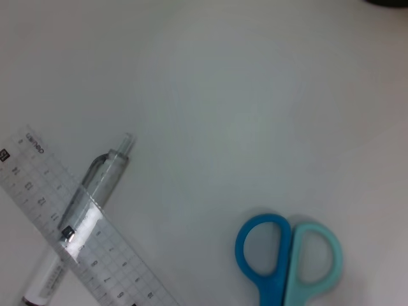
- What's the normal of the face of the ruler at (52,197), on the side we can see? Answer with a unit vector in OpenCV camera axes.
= (-0.06, -0.21, -0.98)
